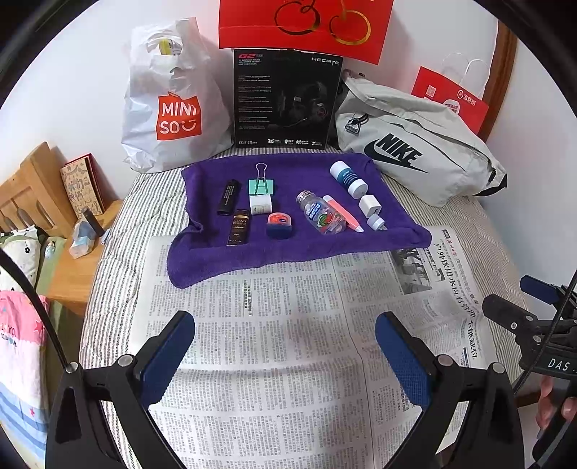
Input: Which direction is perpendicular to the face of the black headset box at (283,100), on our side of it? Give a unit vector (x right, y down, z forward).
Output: (0.11, 0.79, -0.61)
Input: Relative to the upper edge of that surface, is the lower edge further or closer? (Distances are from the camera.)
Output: further
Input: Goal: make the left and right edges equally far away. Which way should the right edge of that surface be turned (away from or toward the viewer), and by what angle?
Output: turn it toward the viewer by 6 degrees
